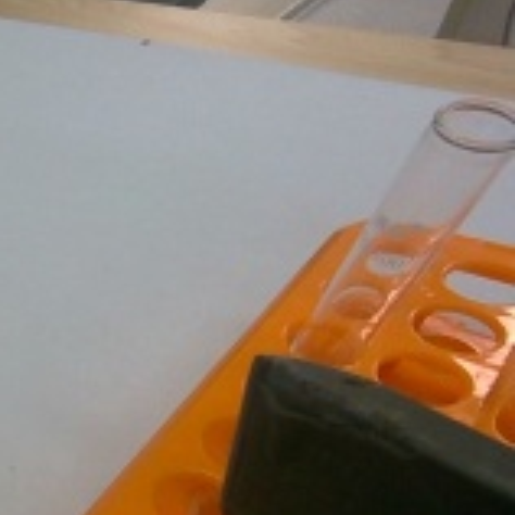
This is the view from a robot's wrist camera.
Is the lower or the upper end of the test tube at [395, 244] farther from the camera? the lower end
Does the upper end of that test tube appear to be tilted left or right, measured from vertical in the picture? right
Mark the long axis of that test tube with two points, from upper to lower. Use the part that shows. [494, 103] and [315, 362]
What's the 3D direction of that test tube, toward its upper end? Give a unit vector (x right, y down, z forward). x=0.21, y=-0.61, z=-0.76
